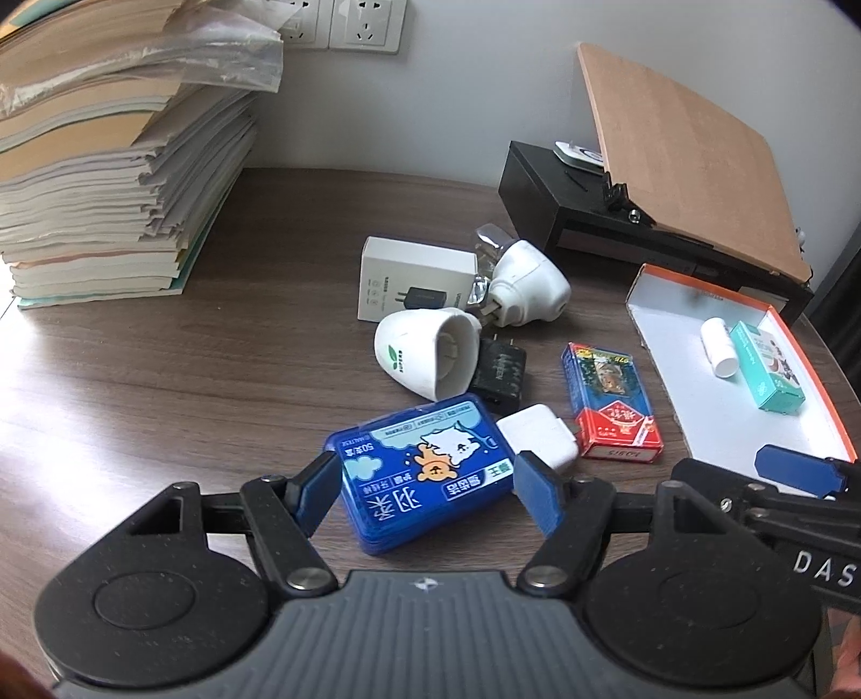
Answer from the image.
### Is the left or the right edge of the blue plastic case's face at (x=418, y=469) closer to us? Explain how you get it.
Normal (right, down, forward): [0.18, -0.67, -0.72]
Result: The left edge

